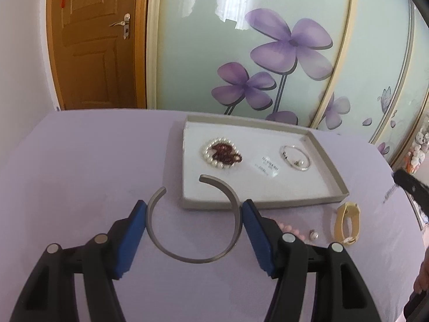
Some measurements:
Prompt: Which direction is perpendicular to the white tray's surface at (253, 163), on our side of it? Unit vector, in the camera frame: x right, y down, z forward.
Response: (0.19, -0.67, -0.72)

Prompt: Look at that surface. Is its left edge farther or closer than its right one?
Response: closer

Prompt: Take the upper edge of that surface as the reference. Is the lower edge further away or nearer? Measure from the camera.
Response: nearer

